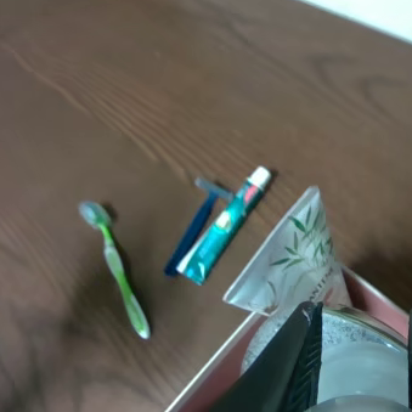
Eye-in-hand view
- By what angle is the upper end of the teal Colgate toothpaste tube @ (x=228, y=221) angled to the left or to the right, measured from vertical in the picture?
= 37° right
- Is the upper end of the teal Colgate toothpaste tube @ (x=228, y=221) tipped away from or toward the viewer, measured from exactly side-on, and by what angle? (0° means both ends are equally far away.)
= 5° away
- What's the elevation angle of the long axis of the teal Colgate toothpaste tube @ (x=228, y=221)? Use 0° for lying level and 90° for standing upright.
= 3°
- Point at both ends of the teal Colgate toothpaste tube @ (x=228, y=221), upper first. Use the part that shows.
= (x=266, y=169) and (x=186, y=277)
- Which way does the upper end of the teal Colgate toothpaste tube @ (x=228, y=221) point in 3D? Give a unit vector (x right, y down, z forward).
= [0.59, -0.81, 0.08]
